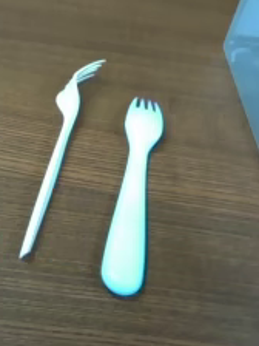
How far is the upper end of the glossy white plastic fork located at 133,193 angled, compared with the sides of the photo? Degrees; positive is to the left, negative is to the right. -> -8
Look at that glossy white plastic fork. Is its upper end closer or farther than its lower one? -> Farther
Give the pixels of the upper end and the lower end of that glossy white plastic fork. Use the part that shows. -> 145,99 and 119,295
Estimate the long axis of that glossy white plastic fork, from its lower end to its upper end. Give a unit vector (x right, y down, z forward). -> (0.12, -0.72, 0.68)
